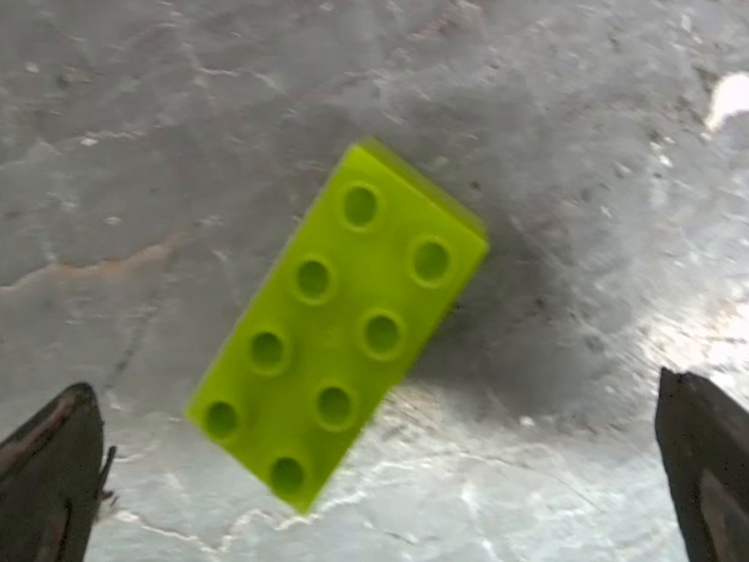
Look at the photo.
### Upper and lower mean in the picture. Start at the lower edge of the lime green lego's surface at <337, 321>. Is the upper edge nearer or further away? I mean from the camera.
Nearer

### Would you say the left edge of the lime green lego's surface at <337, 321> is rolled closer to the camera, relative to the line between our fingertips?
No

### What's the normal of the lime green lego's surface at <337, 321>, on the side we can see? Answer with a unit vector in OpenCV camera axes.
x=-0.16, y=0.31, z=-0.94

